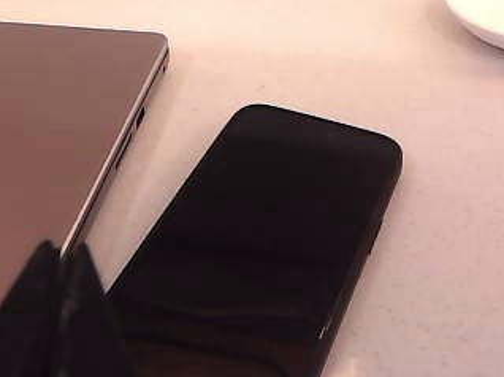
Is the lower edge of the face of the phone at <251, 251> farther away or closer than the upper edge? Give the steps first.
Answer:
Normal (right, down, forward): x=-0.02, y=-0.72, z=-0.69
Result: Closer.
